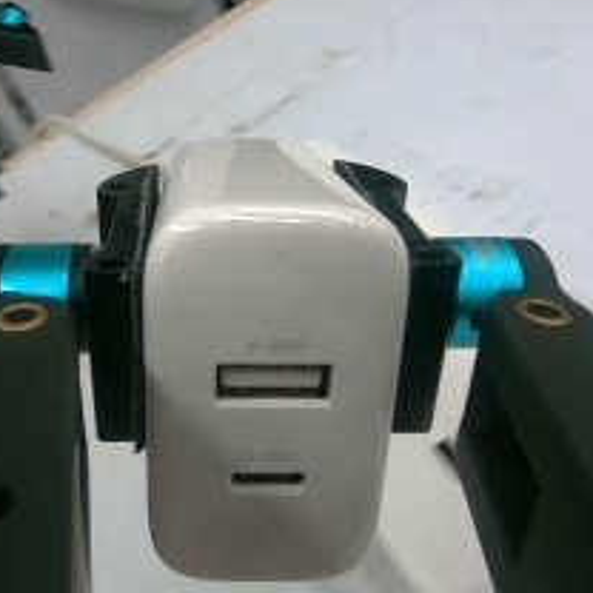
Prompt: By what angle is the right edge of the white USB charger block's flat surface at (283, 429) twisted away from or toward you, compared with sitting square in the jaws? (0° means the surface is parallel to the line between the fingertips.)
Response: 1° toward

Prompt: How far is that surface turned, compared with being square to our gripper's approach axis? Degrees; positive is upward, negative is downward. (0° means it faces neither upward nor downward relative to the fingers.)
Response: 0

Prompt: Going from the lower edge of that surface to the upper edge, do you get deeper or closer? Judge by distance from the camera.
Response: closer

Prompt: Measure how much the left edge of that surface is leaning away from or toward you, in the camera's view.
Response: 7° toward

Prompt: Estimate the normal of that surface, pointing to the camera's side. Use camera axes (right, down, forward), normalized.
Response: (0.13, 0.38, -0.92)

